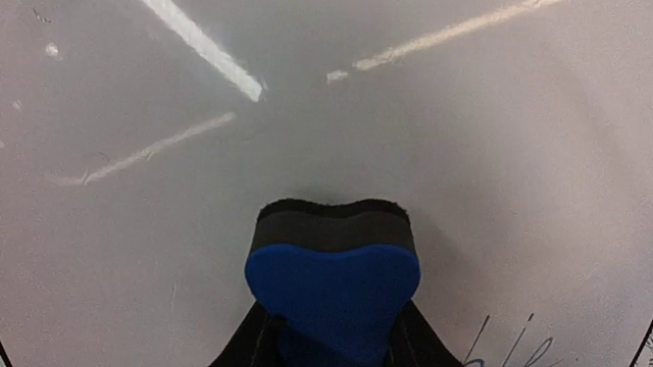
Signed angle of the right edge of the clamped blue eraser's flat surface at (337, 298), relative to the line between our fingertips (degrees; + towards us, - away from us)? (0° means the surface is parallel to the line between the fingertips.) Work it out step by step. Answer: Normal (right, down, forward): (-0.02, 0.44, -0.90)
Line between the fingertips: (1.00, -0.02, -0.02)
Result: 1
